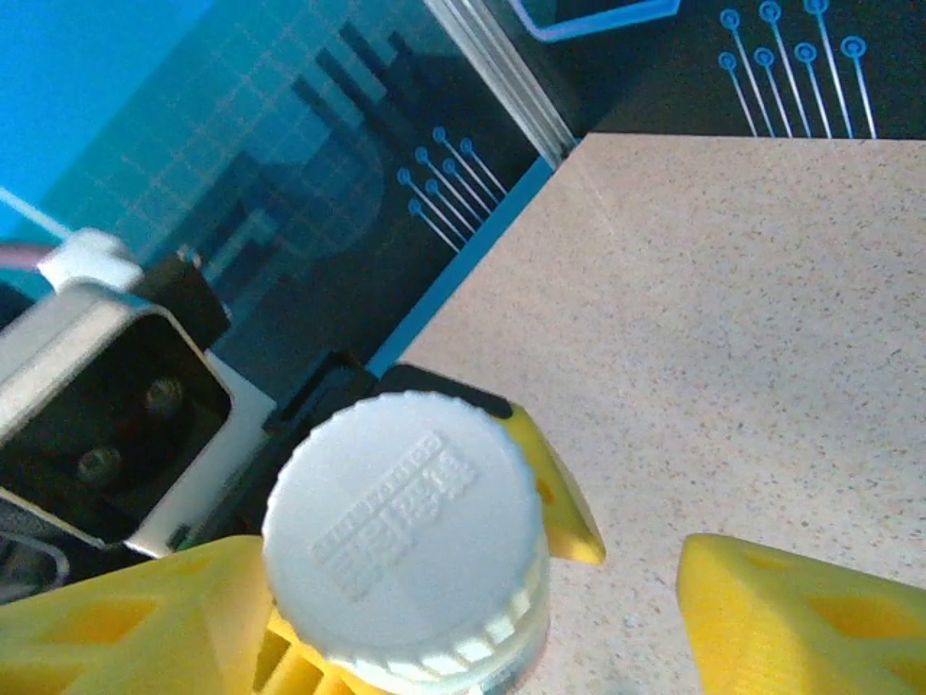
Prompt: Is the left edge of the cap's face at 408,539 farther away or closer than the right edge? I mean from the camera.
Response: farther away

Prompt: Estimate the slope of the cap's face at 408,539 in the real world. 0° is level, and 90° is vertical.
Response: 36°

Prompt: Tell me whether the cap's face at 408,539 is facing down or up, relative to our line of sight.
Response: up

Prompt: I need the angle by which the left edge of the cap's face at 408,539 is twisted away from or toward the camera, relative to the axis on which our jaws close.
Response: away from the camera by 4°

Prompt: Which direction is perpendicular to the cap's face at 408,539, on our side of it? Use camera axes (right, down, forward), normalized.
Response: x=-0.09, y=-0.51, z=-0.85

